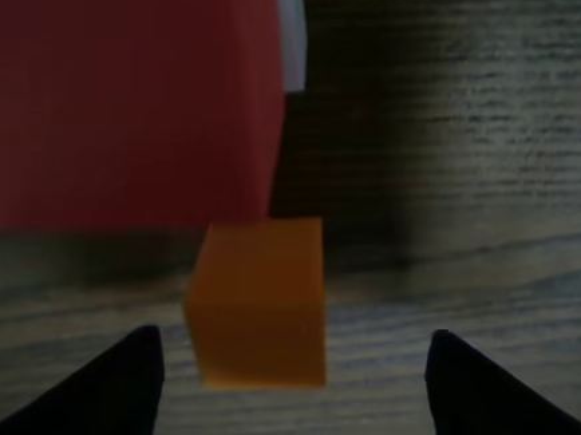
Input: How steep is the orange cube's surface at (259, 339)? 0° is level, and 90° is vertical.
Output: 5°.
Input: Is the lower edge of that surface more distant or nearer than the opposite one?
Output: More distant.
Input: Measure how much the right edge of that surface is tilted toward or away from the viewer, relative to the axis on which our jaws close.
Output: 1° away.
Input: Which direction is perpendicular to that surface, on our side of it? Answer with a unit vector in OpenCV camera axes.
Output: [-0.05, 0.48, -0.87]
